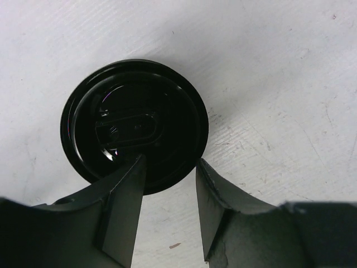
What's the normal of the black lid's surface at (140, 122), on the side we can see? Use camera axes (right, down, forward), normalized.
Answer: (0.00, 0.21, -0.98)
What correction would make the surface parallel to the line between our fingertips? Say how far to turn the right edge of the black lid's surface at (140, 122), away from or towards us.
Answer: turn it 1 degree towards us
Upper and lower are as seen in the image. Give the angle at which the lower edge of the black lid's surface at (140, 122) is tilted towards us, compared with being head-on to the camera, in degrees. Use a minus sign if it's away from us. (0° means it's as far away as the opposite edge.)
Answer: -9
